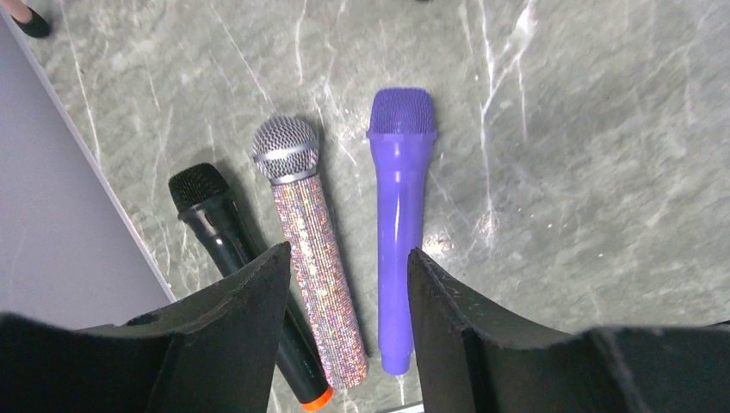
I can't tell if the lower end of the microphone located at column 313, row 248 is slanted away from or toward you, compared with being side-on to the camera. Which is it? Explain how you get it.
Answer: Ends: lower column 353, row 386; upper column 275, row 117
Axis, upper to lower (right, down, forward): [0.23, 0.94, 0.25]
Result: Away
